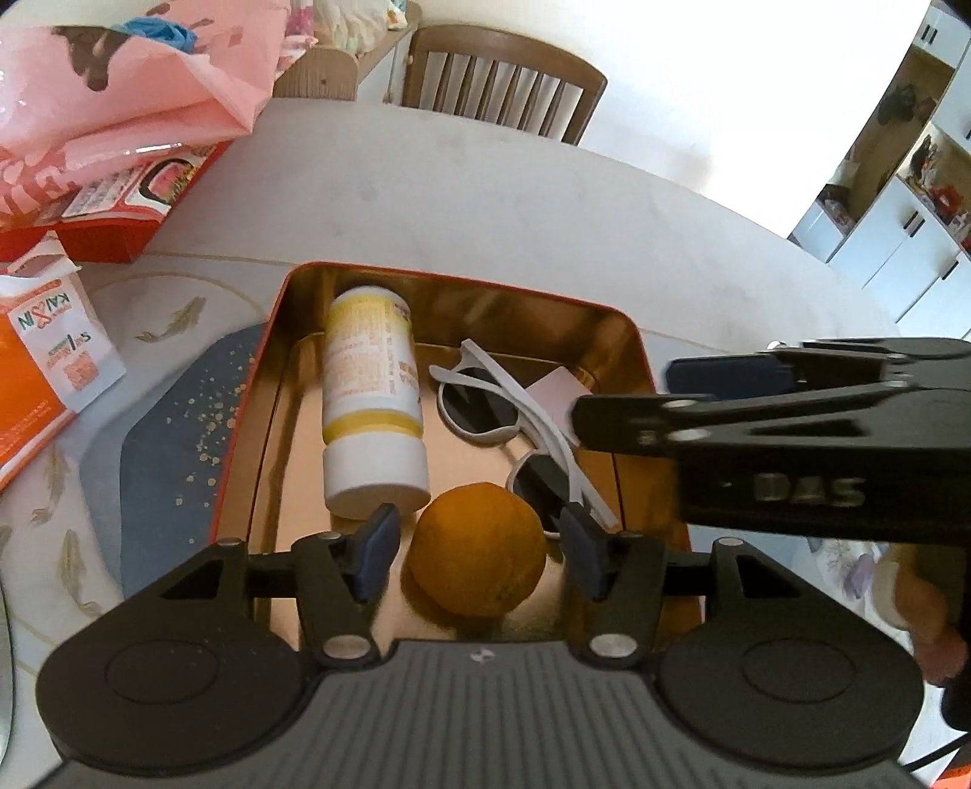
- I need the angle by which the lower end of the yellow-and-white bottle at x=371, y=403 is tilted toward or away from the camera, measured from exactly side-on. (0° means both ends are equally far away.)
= 32 deg toward.
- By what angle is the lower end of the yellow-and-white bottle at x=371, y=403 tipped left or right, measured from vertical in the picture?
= 6 deg right.
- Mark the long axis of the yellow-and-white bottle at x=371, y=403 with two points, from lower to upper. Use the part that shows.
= x=385, y=519 and x=362, y=286
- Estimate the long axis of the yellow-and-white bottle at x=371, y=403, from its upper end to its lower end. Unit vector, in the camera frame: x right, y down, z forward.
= [0.21, 0.85, -0.48]
